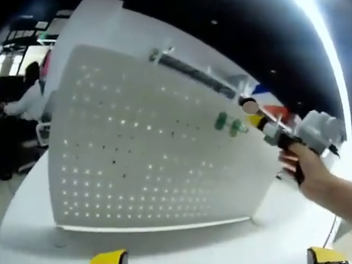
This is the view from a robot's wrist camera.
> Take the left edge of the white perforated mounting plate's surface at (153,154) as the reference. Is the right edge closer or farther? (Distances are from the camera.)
Farther.
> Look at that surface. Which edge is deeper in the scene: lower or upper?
The lower edge.
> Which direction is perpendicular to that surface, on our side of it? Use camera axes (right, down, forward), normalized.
(0.37, 0.24, -0.90)
